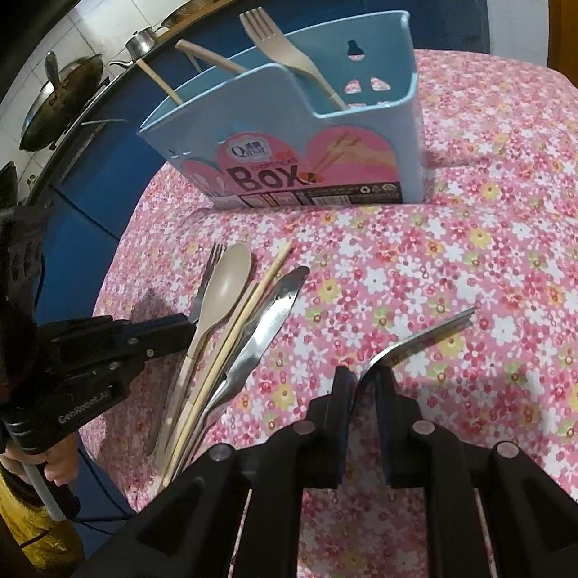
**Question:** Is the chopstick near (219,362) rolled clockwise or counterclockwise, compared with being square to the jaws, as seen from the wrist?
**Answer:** CW

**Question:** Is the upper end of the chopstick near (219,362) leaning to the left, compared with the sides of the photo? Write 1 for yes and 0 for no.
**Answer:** 0

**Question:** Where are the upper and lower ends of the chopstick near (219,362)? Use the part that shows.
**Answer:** (291,243) and (164,488)

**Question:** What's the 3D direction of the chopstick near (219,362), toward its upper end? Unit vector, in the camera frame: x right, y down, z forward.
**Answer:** [0.52, -0.84, 0.15]

